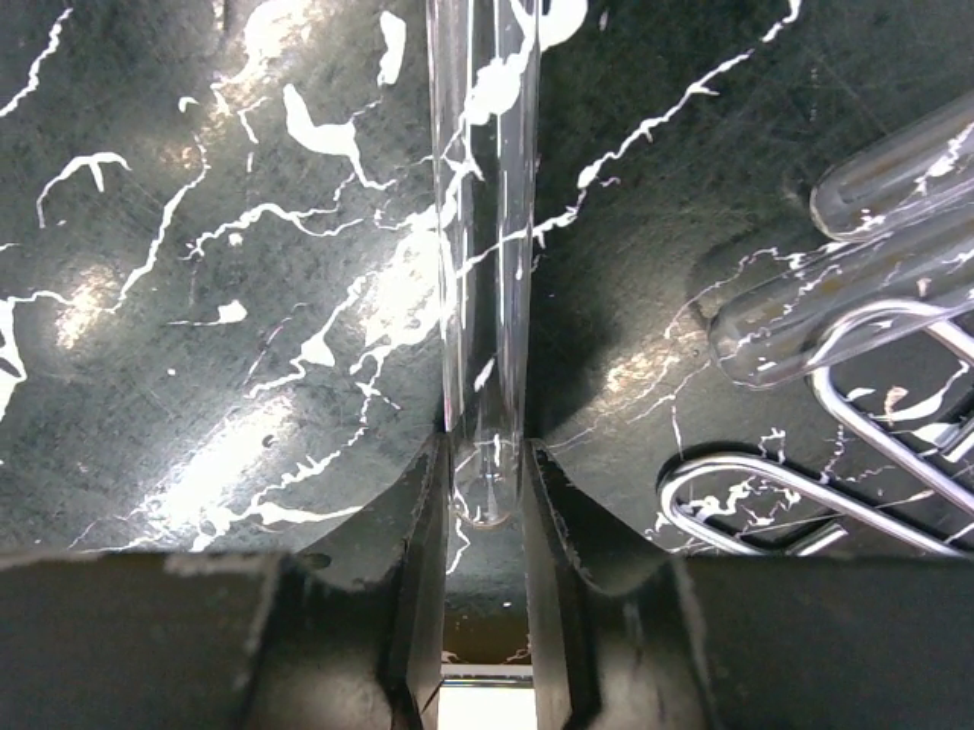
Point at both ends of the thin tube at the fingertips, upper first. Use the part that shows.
(481, 0) and (487, 526)
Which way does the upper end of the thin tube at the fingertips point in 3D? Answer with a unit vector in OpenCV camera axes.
x=-0.01, y=-0.85, z=-0.52
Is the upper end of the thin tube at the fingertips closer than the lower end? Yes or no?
Yes.
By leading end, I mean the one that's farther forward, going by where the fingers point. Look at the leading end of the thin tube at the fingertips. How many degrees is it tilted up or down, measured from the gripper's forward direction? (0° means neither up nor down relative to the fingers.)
72 degrees up.
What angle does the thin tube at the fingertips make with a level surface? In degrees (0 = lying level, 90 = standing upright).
1 degree.
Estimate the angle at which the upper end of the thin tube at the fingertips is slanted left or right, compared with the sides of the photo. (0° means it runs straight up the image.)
1 degree left.
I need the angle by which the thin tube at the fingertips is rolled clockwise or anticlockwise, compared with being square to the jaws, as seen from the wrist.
0 degrees.
